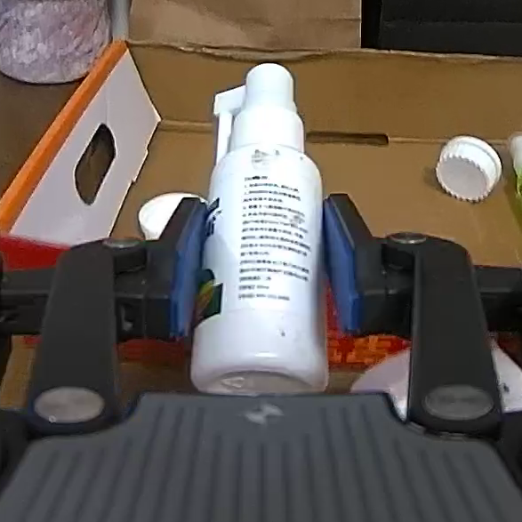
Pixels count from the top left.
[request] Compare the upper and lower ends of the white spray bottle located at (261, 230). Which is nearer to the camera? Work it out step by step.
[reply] Ends: upper (263, 64); lower (260, 394)
Axis, lower to upper (right, down, forward): x=0.01, y=-0.77, z=0.64
Result: Lower.
